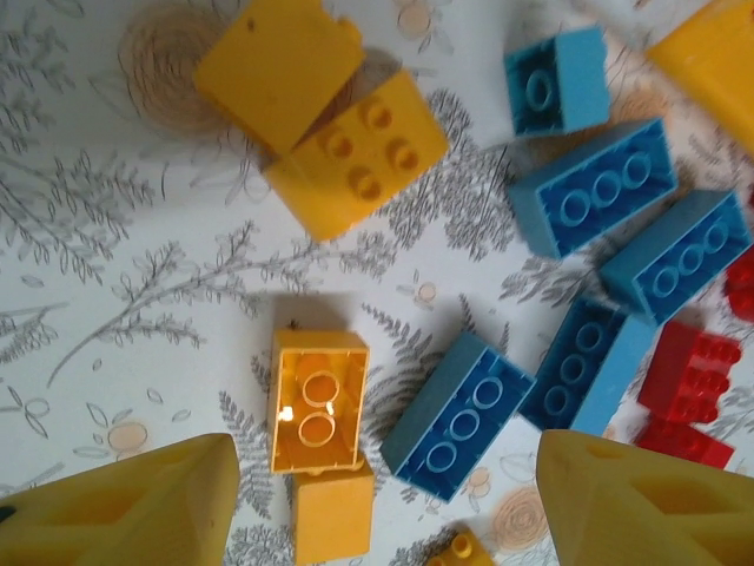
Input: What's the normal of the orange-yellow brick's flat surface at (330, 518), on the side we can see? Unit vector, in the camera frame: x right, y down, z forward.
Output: x=0.29, y=0.23, z=-0.93
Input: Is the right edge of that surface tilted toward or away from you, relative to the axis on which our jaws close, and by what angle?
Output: 18° away
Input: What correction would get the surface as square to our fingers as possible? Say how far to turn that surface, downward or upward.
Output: turn it 12° down
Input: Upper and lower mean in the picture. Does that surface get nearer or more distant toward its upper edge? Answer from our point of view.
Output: nearer
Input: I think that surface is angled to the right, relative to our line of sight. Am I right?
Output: yep
